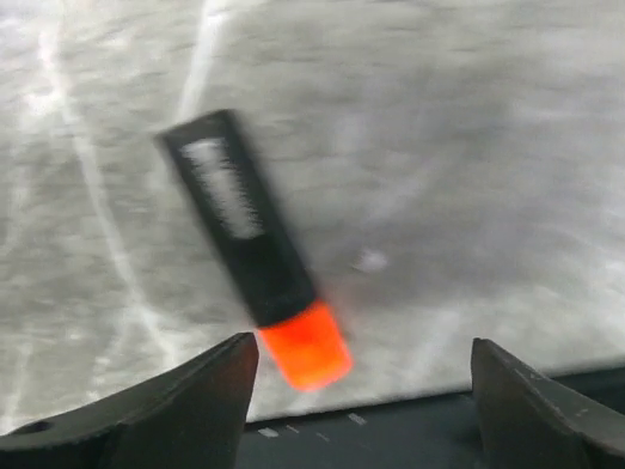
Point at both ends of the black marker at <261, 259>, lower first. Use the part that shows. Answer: <325, 385> and <192, 121>
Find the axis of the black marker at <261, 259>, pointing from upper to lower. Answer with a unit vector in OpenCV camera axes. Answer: (0.36, 0.87, 0.35)
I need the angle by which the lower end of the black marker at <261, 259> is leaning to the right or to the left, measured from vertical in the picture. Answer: 27° right
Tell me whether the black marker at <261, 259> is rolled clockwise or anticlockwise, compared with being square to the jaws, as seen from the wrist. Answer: anticlockwise
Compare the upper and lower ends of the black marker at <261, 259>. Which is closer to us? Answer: upper
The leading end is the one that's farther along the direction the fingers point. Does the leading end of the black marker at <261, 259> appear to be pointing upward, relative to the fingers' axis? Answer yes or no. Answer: yes
